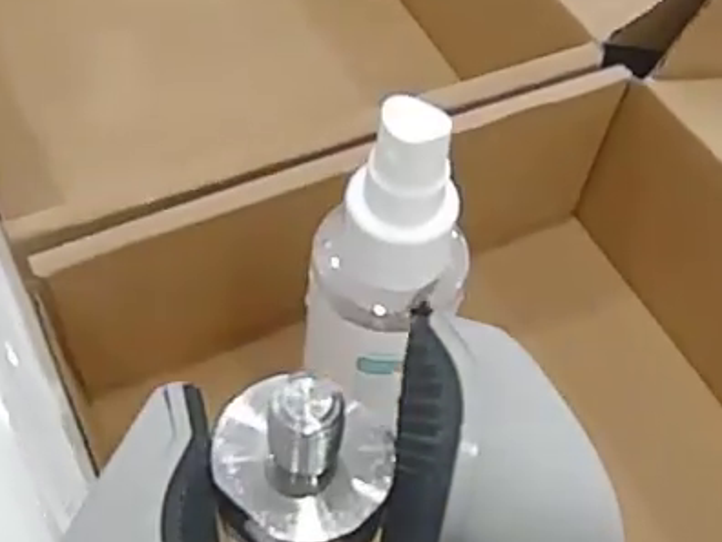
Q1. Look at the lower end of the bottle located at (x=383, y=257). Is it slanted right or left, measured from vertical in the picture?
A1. left

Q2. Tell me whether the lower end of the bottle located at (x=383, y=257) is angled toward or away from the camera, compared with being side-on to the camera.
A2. away from the camera

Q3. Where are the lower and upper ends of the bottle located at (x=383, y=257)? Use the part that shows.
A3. (x=335, y=406) and (x=434, y=102)

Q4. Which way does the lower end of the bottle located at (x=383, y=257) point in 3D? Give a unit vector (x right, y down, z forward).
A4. x=-0.22, y=0.73, z=0.65

